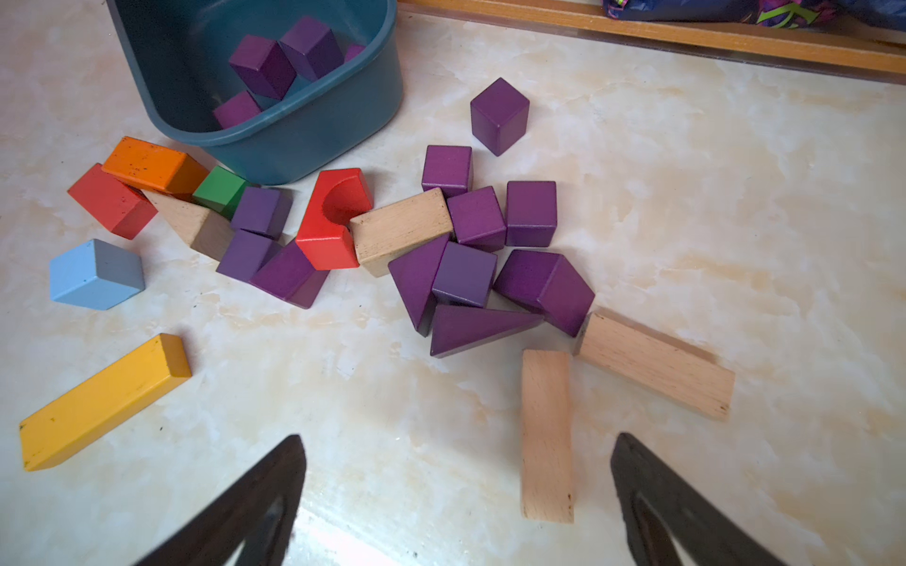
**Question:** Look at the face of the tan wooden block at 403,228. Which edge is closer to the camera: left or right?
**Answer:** the right edge

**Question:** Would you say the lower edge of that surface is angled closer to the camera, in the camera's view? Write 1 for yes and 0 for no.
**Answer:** 1

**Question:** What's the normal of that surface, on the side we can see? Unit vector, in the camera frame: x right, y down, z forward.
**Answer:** [-0.09, -0.29, -0.95]

